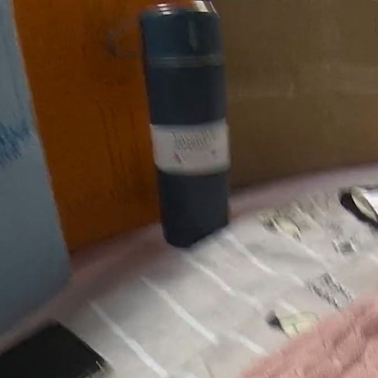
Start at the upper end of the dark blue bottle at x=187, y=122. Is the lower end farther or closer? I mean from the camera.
Farther.
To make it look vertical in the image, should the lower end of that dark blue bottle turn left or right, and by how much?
Turn it 5° left.
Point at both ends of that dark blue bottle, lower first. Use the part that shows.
x=197, y=246 and x=174, y=1
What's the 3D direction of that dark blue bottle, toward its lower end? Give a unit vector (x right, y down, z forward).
[0.07, 0.94, 0.35]
